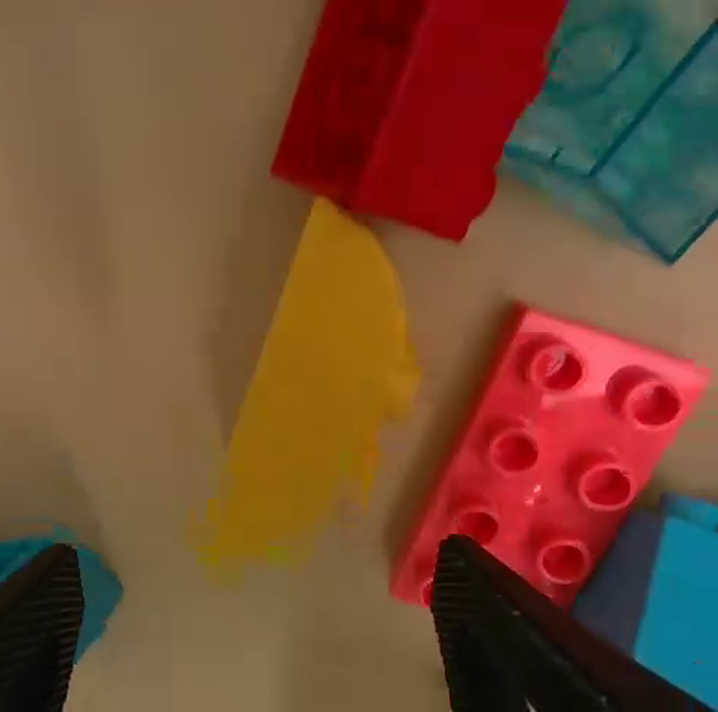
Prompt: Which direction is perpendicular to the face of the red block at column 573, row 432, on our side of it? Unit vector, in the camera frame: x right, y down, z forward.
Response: (-0.02, 0.18, -0.98)

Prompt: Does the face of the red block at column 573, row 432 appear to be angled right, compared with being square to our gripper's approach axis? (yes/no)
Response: No.

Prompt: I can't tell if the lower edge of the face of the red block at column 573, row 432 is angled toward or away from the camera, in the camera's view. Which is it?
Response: Away.

